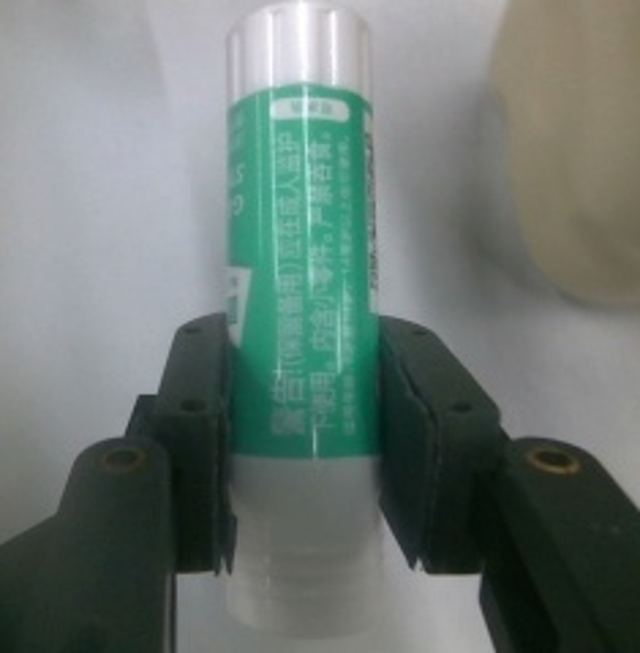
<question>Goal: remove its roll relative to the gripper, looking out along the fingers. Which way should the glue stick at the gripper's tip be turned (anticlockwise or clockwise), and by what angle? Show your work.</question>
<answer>Ends: upper (299, 3); lower (306, 635)
Axis, lower to upper (right, down, forward): (-0.01, -1.00, 0.03)
Fingers: (-0.12, -0.31, 0.94)
Result: Turn it clockwise by 1°</answer>
